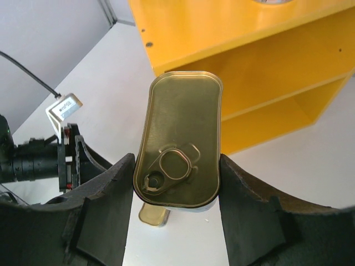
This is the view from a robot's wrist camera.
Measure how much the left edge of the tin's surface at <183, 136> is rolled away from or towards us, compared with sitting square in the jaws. 7 degrees away from us
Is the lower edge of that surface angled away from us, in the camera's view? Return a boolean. false
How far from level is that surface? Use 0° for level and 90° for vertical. 4 degrees
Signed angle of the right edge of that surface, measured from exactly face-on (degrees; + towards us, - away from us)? 6
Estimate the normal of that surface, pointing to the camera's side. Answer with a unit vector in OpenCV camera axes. (-0.12, -0.43, -0.90)
